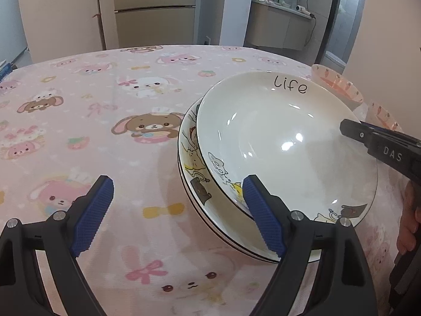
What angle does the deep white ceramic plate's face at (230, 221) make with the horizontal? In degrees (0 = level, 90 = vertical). 7°.
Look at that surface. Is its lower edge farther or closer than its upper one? Closer.
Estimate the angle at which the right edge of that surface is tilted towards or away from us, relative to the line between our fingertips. Away from us by 1°.
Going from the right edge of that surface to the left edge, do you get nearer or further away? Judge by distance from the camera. Nearer.
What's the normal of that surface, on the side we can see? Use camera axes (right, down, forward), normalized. [0.14, -0.69, -0.71]
